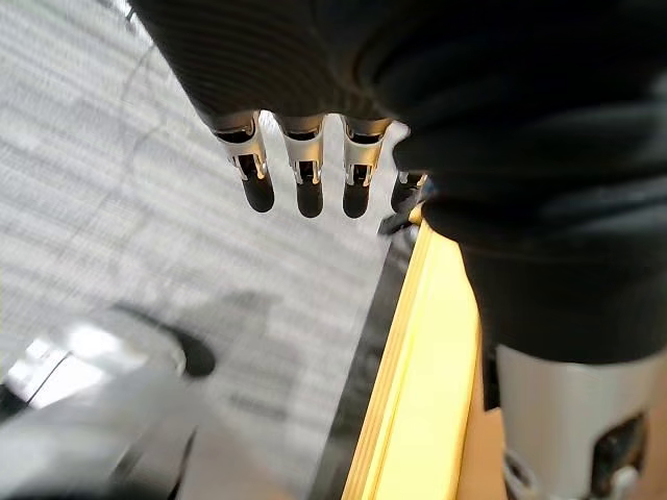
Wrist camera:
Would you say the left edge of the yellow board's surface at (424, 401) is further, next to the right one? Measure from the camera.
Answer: nope
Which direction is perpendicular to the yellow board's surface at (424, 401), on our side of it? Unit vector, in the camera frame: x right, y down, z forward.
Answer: (0.39, -0.24, -0.89)
